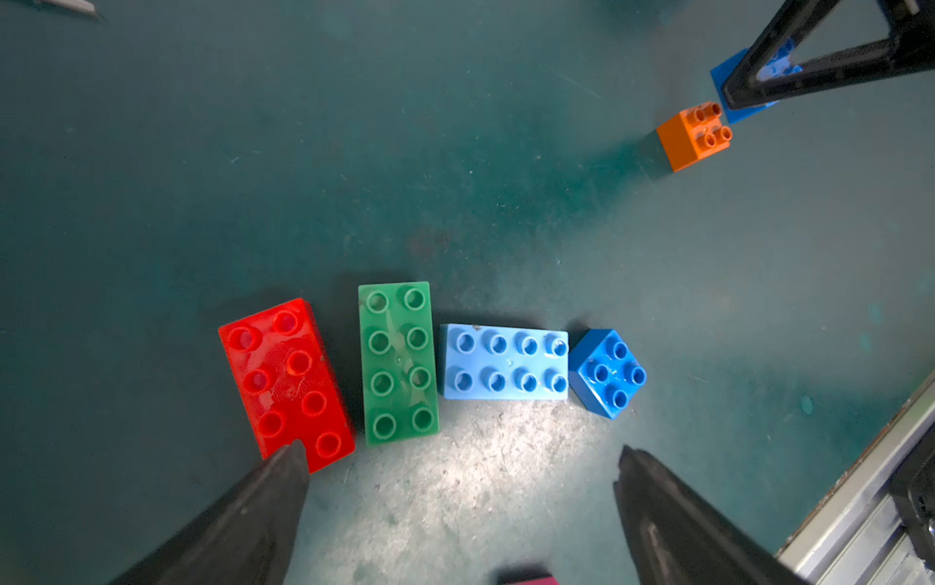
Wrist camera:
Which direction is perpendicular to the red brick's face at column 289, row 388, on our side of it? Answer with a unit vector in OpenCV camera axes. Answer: [0.27, -0.15, -0.95]
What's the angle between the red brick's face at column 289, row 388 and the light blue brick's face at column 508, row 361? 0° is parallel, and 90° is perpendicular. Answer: 1°.
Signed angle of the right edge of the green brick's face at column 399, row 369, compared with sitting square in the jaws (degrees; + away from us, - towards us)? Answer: 13
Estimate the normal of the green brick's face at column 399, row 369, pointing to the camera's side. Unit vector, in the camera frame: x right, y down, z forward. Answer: [0.23, -0.14, -0.96]
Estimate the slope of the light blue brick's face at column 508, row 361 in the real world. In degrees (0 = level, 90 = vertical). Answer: 2°.
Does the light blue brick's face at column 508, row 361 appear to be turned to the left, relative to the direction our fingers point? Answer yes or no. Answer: No.
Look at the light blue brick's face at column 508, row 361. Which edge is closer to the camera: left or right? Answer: Left.
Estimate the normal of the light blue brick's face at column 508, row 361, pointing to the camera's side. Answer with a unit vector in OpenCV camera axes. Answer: [0.27, -0.14, -0.95]
